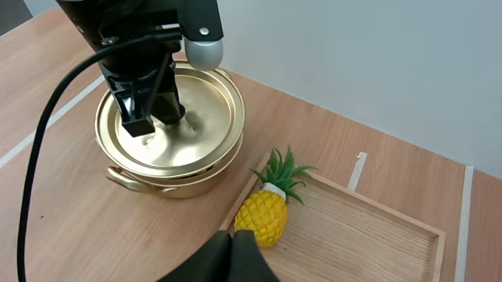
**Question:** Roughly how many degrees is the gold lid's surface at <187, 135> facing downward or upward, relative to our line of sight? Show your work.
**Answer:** Normal (right, down, forward): [-0.06, -0.53, -0.85]
Result: up by 34 degrees

